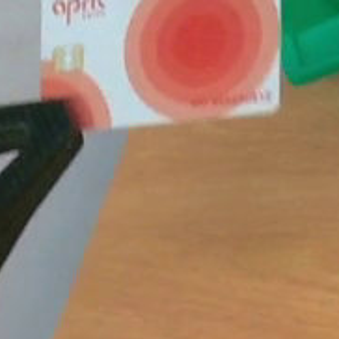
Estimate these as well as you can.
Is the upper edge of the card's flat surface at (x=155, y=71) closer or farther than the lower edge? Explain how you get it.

Normal (right, down, forward): x=-0.25, y=-0.32, z=-0.91
Result: farther

